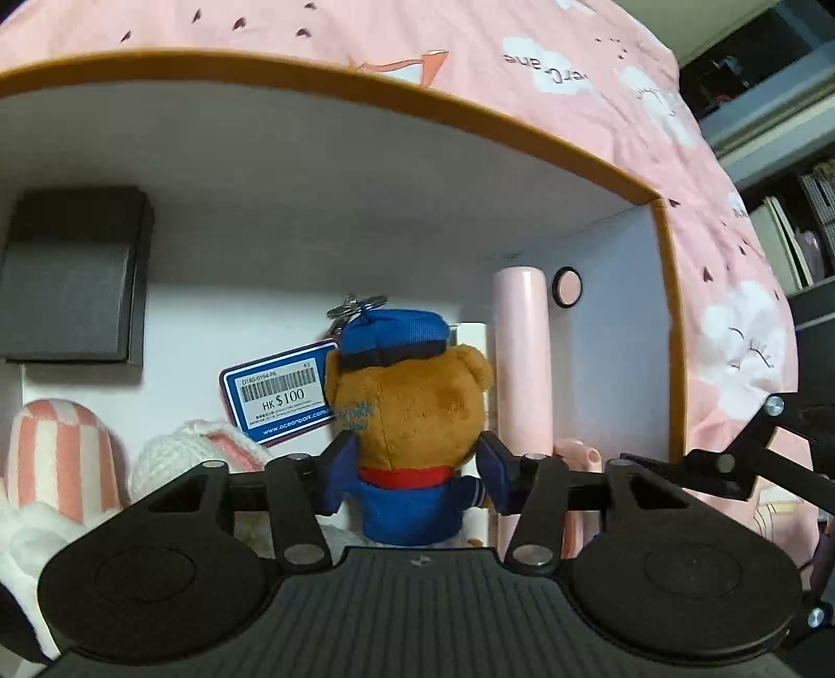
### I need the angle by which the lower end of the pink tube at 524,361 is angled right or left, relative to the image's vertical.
2° right.

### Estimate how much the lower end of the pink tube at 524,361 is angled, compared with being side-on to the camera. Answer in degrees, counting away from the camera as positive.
-6

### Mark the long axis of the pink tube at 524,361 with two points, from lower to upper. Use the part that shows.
526,455 and 519,267

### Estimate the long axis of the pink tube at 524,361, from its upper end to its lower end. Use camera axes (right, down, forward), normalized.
(0.01, 0.99, -0.16)

